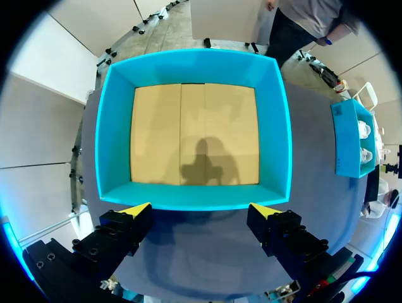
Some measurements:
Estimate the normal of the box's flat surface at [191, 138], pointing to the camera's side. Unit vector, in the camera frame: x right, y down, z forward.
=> (0.00, -0.01, -1.00)
